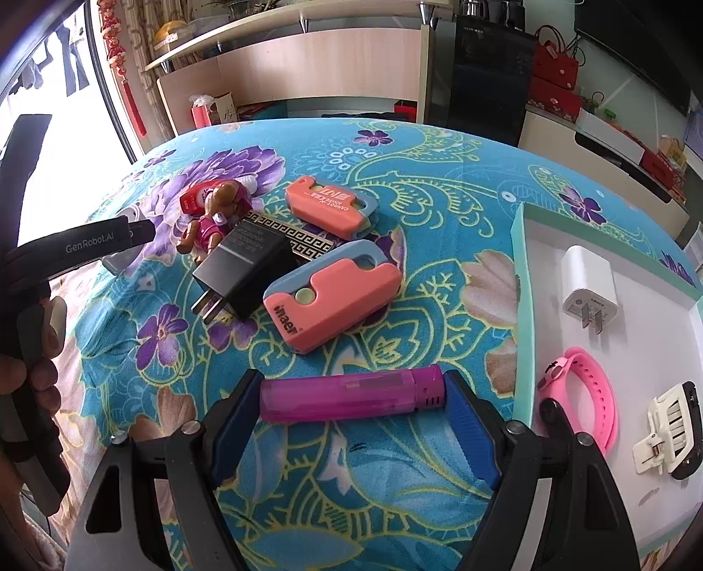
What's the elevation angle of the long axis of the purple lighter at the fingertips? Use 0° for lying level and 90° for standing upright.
2 degrees
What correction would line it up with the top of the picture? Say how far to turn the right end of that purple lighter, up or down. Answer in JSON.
{"turn": "down", "degrees": 6}
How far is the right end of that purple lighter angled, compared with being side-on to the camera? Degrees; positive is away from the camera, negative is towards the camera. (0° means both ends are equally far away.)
0
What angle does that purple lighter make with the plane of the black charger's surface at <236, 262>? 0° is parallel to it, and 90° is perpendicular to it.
2 degrees
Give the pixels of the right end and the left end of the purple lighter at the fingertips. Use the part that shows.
<444, 382> and <259, 403>
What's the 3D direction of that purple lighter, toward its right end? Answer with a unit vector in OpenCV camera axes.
x=0.99, y=-0.10, z=0.04
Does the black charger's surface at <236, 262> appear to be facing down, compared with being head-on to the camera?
no
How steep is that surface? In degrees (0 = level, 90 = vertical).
3 degrees
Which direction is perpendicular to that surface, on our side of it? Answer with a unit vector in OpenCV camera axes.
x=-0.05, y=-0.55, z=-0.84
